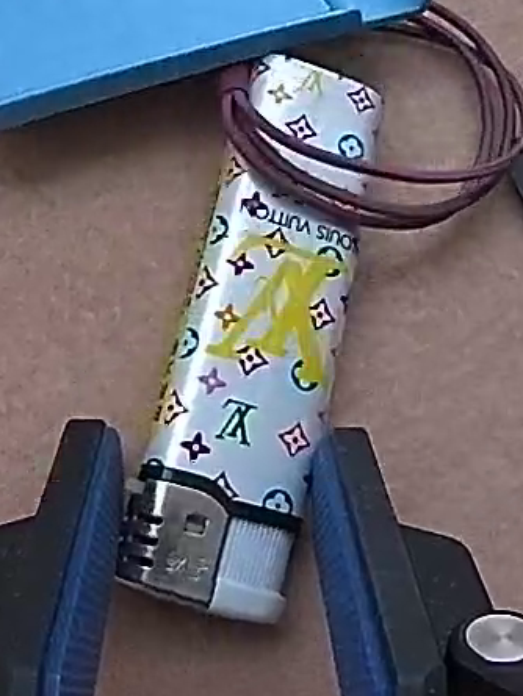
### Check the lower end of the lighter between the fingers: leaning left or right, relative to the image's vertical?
left

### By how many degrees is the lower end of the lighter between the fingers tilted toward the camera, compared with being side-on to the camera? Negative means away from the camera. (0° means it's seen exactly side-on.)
14

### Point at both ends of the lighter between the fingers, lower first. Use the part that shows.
<191, 613> and <289, 169>

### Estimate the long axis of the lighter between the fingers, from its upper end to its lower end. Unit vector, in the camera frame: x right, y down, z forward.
(-0.20, 0.94, -0.28)

